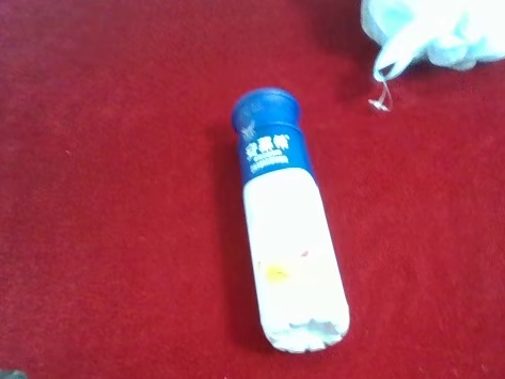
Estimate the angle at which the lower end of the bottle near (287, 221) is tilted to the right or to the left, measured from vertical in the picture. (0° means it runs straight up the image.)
right by 9°
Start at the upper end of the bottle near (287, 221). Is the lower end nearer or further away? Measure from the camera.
nearer
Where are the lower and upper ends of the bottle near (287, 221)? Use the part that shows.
(307, 352) and (266, 87)
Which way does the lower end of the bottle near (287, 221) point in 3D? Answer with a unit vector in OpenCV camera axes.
x=0.10, y=0.79, z=-0.60
